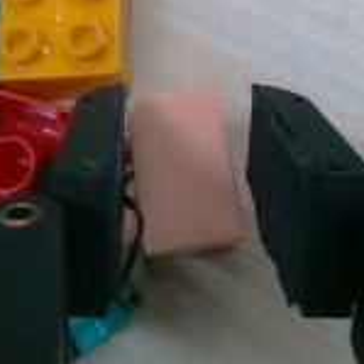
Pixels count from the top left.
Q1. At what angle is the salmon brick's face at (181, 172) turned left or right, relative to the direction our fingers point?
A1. 10° left.

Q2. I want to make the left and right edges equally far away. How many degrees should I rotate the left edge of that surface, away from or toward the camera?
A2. Turn it 3° toward the camera.

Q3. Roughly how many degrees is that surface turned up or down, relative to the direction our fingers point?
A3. 40° up.

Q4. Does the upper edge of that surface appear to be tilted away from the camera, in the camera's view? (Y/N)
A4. Y

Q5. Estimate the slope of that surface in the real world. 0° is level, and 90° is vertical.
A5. 4°.

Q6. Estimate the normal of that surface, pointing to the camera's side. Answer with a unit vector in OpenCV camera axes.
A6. (-0.05, -0.23, -0.97)

